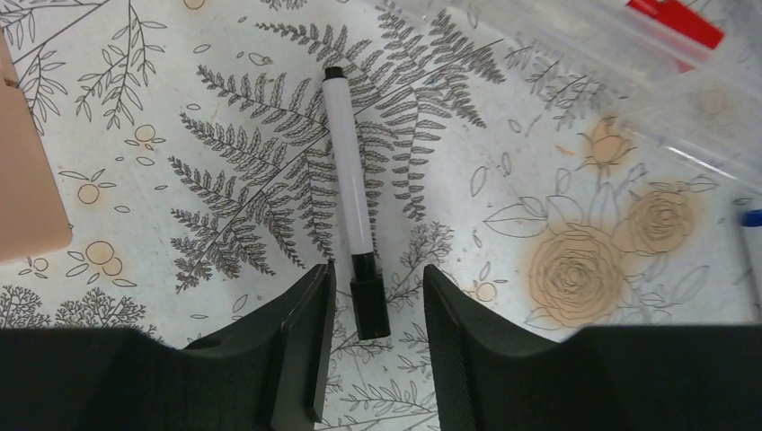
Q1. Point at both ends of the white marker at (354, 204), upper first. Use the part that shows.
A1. (332, 67) and (375, 338)

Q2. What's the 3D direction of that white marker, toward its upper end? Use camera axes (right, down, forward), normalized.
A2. x=-0.15, y=-0.99, z=-0.05

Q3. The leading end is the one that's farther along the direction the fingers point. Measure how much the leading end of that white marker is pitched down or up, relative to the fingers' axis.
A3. 44° up

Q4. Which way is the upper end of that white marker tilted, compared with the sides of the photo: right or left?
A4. left

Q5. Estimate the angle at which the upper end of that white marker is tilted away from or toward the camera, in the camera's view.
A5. 1° toward

